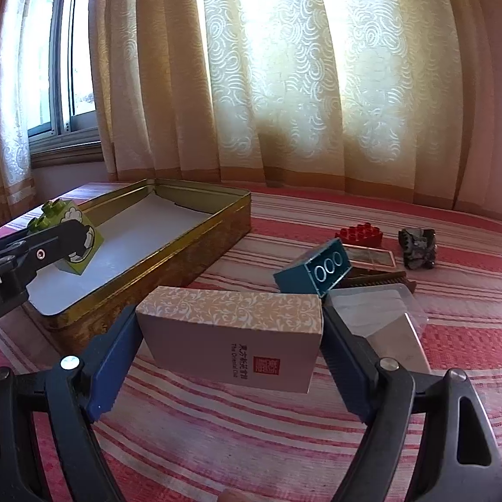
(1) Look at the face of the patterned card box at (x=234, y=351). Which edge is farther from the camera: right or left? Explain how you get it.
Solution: Normal (right, down, forward): x=-0.16, y=0.41, z=-0.90
Result: The left edge
